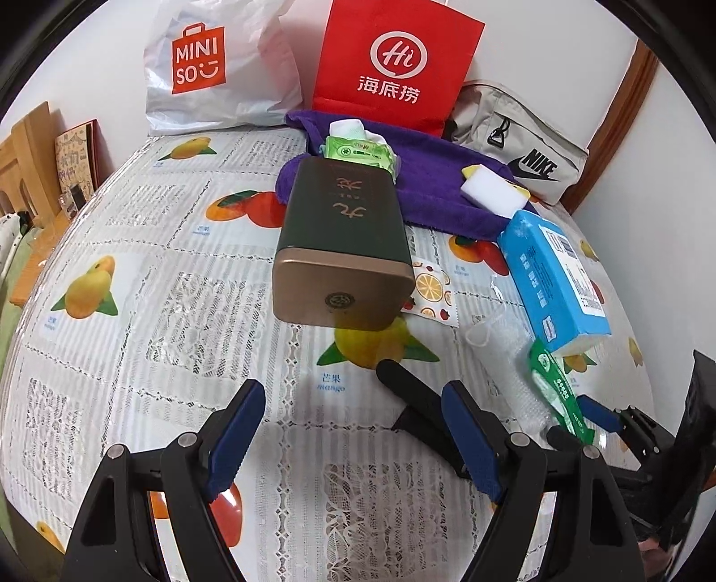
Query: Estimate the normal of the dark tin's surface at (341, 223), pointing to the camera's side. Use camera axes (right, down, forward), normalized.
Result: x=0.22, y=-0.57, z=-0.79
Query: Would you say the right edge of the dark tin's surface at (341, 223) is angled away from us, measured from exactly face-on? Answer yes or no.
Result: Yes
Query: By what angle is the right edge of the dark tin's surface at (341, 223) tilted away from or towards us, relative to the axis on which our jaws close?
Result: 11 deg away
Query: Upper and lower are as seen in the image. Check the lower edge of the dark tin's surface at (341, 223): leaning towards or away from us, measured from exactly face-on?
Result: Towards
